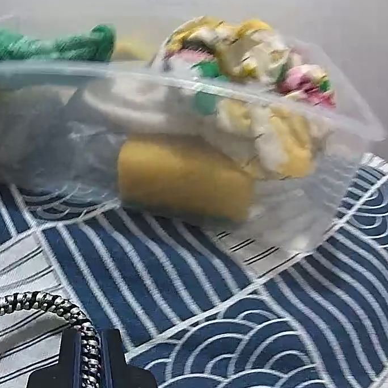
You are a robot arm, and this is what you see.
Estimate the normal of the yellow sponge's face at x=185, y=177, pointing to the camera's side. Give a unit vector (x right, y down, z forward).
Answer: [-0.17, 0.62, -0.77]
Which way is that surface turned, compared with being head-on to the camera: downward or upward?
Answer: down
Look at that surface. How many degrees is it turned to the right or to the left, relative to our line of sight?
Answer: 13° left
